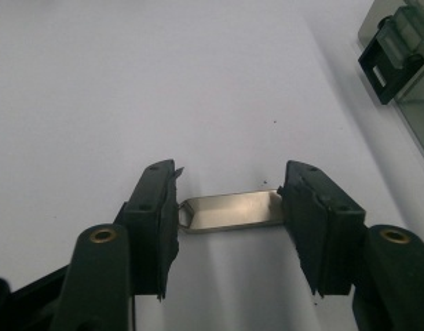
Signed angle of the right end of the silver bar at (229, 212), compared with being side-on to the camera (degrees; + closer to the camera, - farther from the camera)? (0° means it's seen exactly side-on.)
-12

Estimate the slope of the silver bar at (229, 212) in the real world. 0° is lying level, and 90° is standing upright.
2 degrees.

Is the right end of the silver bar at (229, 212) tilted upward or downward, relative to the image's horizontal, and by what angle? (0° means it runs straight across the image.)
Up by 7 degrees.

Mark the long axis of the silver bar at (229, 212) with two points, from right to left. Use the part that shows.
(281, 206) and (178, 219)

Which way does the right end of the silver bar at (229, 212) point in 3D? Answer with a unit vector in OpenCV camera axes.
[0.98, -0.10, 0.16]

